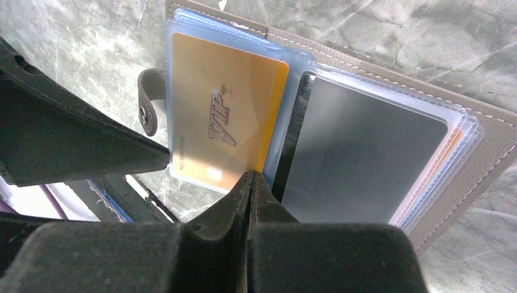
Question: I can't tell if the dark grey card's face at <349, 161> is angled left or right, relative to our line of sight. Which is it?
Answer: Left.

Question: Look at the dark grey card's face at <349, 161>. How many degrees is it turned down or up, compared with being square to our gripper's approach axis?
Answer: 24 degrees up.

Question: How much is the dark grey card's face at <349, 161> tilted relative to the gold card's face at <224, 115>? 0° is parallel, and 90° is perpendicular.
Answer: 10 degrees.

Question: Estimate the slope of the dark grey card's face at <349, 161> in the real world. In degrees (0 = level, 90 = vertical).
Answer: 7 degrees.

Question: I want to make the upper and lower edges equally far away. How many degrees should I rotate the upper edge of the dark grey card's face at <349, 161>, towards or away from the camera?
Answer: Turn it 27 degrees away from the camera.

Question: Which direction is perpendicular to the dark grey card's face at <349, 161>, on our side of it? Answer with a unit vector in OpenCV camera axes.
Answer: (-0.42, 0.40, -0.82)

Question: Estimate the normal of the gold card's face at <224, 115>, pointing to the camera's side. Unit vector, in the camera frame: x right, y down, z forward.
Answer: (-0.29, 0.53, -0.80)

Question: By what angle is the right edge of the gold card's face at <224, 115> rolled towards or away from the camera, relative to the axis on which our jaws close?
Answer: 16 degrees towards.

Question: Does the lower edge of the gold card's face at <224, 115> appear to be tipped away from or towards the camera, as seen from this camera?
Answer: Away.

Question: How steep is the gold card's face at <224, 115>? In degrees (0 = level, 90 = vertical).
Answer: 16 degrees.

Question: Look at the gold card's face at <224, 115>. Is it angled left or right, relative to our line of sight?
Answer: Left.

